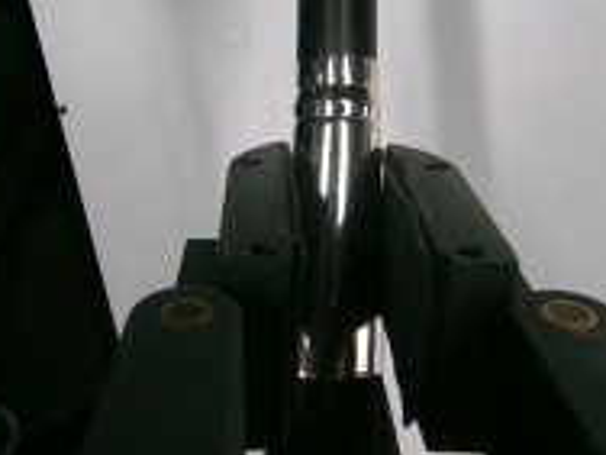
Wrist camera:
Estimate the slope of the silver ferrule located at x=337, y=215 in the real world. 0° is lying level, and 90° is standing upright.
12°
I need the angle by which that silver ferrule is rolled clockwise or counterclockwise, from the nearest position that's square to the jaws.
1° clockwise
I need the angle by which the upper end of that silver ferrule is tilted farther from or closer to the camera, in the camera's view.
0°
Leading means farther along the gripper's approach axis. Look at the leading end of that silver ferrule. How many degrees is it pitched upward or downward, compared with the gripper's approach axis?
70° upward
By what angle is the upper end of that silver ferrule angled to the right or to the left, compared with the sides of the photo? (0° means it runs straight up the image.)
1° to the right
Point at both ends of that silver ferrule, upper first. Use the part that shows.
x=340, y=56 and x=333, y=377
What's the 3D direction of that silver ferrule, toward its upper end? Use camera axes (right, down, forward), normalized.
(0.02, -1.00, -0.03)
